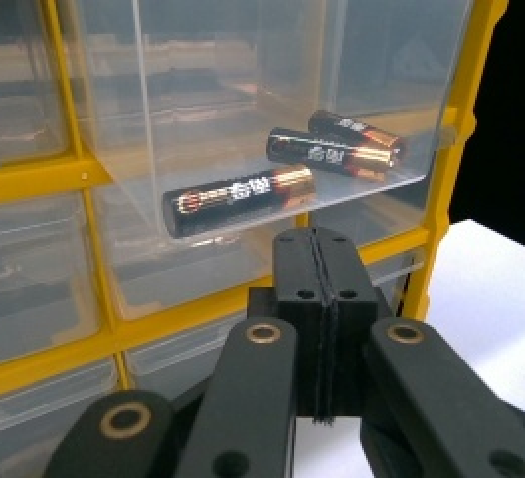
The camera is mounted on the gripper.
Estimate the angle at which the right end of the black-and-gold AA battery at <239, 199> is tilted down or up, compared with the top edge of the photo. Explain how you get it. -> Ends: right <313, 182>; left <163, 217>
Result: 13° up
